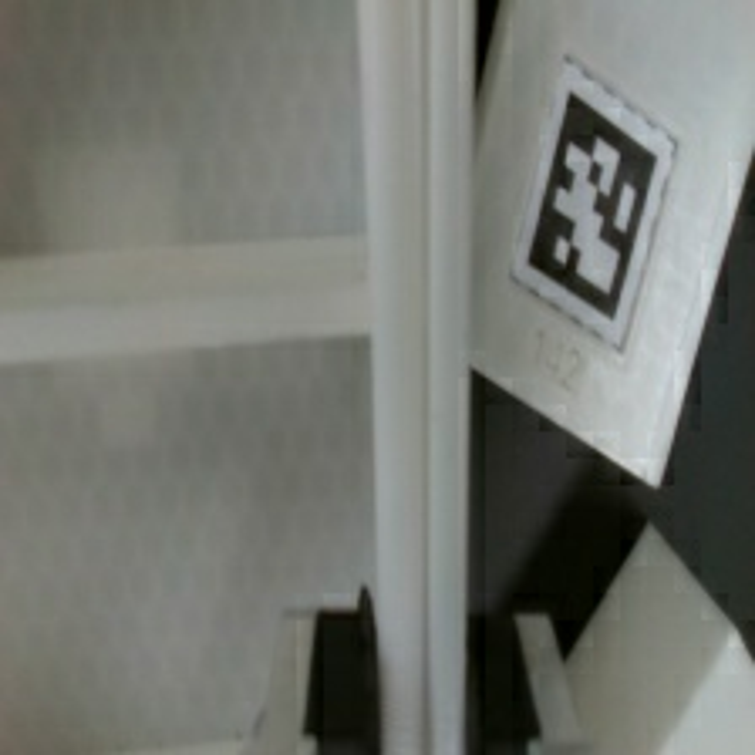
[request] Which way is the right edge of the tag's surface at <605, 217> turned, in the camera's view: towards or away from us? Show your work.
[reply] Normal (right, down, forward): [0.07, 0.24, -0.97]
Result: away from us
